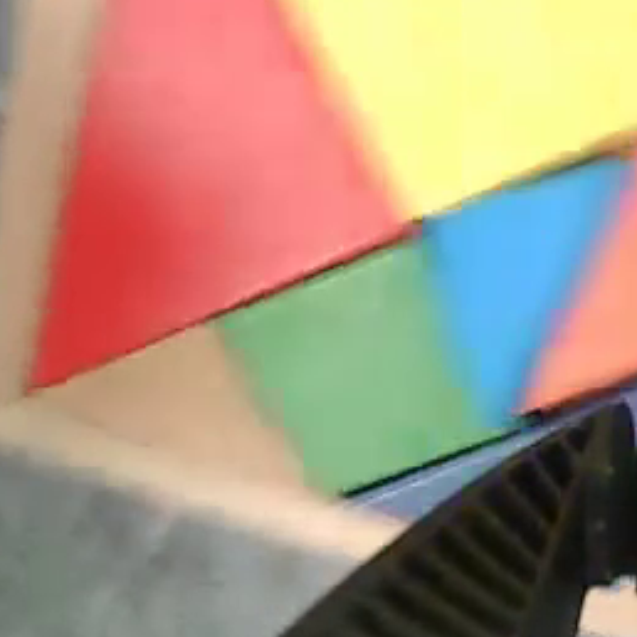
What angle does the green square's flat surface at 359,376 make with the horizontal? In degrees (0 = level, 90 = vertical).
3°
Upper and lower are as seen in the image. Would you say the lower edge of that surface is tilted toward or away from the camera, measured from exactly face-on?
Away
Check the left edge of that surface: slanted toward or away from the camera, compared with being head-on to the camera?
Away
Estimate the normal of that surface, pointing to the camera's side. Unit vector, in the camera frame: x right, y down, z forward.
(-0.37, 0.45, -0.82)
